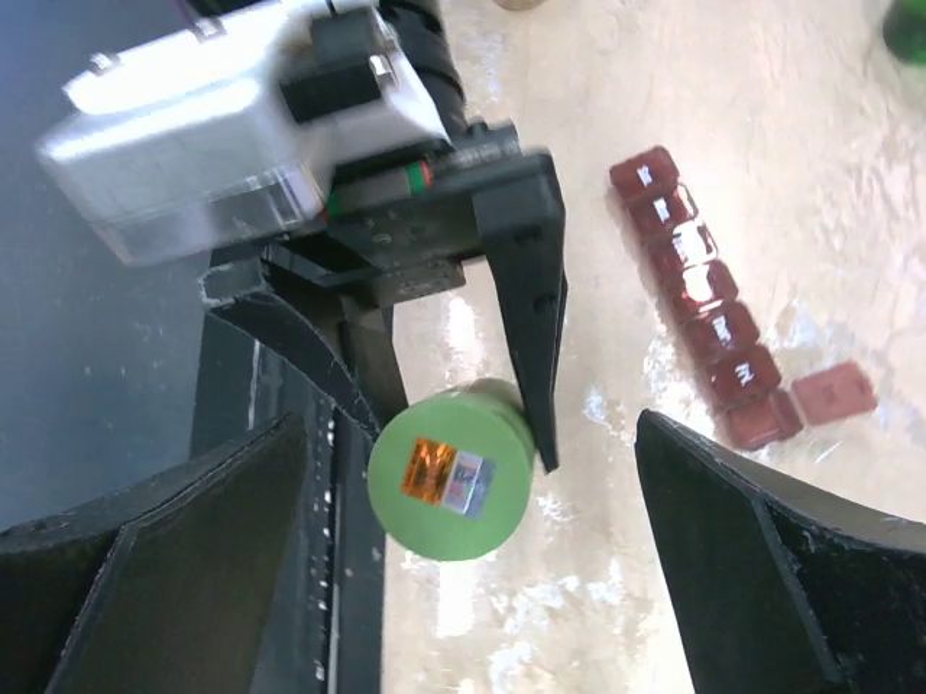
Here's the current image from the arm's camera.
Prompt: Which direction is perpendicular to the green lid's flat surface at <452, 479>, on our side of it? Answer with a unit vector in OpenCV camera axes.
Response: (-0.15, -0.05, -0.99)

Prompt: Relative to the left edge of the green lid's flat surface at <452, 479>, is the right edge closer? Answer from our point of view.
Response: Yep

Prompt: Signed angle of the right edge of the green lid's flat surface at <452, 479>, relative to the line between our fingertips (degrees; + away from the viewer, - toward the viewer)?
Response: -7

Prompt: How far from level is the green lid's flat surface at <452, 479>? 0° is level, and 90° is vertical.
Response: 9 degrees

